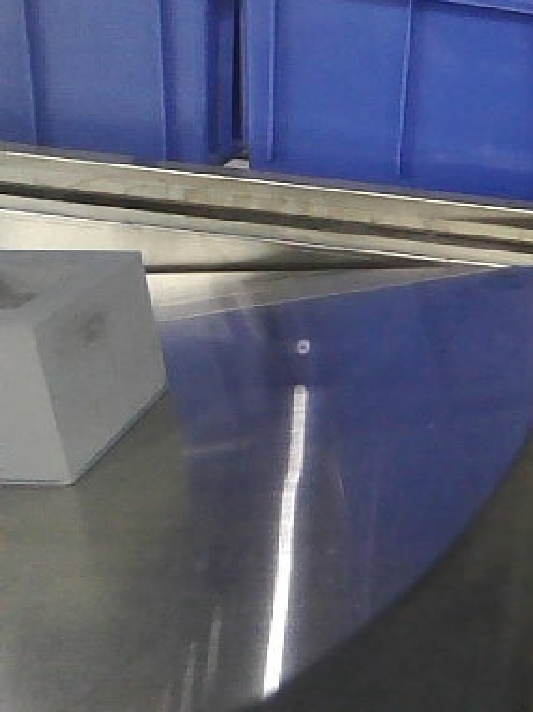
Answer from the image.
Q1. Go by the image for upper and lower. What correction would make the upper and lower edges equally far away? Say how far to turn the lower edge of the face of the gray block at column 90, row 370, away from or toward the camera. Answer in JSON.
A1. {"turn": "none", "degrees": 0}

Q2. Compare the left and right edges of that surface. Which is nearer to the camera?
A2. The left edge

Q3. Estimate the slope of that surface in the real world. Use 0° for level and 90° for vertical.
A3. 87°

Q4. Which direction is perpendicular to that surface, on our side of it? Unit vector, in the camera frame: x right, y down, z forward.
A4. (0.92, -0.01, -0.40)

